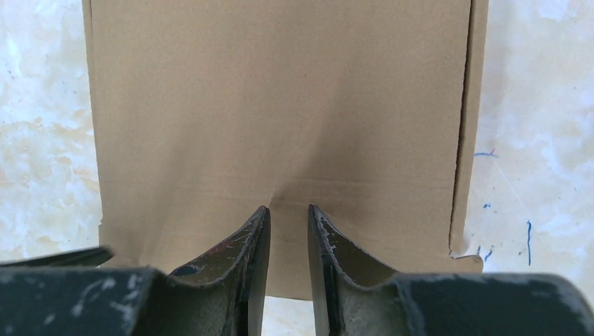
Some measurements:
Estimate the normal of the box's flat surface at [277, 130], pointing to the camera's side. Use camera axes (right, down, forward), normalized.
x=-0.12, y=0.13, z=-0.98
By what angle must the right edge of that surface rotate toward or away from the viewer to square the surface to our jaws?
Turn it 7 degrees away from the viewer
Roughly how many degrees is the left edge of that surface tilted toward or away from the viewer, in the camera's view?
11 degrees away
